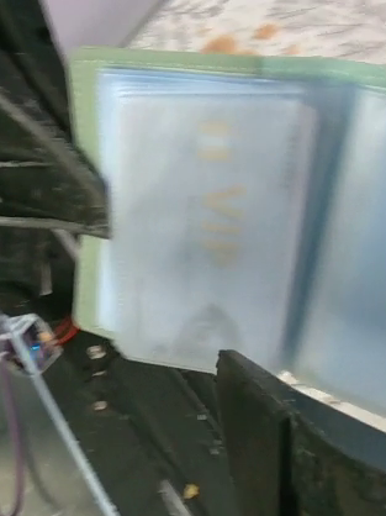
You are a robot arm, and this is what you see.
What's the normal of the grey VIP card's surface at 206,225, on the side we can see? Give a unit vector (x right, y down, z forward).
x=-0.15, y=0.42, z=-0.90

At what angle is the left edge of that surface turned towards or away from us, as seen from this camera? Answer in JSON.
{"direction": "away", "degrees": 8}

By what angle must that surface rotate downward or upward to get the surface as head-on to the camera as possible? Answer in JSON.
{"turn": "up", "degrees": 21}

